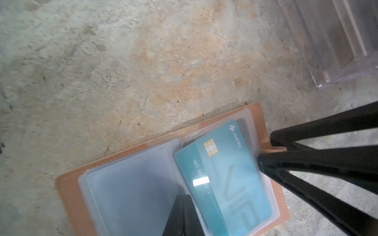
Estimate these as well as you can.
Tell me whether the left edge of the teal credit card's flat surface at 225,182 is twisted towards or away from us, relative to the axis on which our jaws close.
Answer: towards us
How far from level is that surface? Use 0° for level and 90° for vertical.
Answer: 0 deg
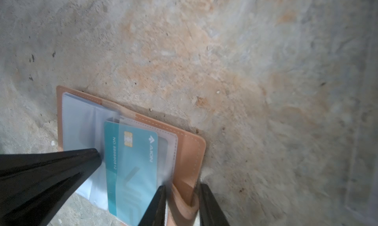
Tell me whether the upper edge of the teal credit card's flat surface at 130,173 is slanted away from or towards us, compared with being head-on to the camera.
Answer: towards us
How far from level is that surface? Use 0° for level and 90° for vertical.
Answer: 2 deg
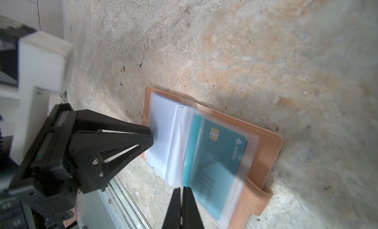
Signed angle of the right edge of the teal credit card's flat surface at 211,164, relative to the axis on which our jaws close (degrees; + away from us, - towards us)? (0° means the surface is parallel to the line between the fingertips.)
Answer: -43
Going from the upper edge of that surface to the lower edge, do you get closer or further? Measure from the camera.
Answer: further
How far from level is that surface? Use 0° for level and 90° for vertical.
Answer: 5 deg
